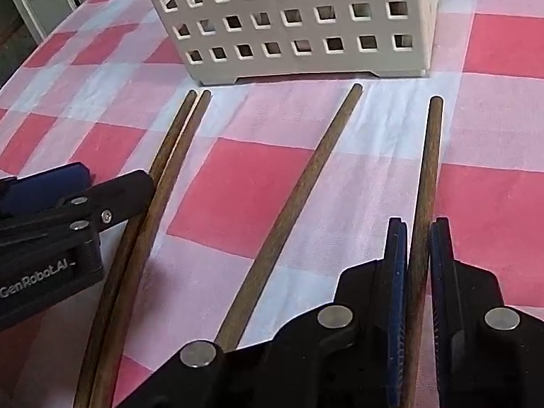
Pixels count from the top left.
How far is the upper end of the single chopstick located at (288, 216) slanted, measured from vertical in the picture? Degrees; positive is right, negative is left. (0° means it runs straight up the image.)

28

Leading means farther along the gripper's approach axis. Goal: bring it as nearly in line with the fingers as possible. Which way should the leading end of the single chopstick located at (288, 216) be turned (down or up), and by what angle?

Turn it 34 degrees down.

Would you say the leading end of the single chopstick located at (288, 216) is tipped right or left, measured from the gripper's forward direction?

Right.

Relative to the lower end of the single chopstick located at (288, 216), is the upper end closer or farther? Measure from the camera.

Farther.

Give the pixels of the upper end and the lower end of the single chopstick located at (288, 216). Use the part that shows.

(360, 84) and (222, 349)

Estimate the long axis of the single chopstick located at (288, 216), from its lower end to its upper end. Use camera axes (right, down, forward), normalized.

x=0.46, y=-0.81, z=0.37

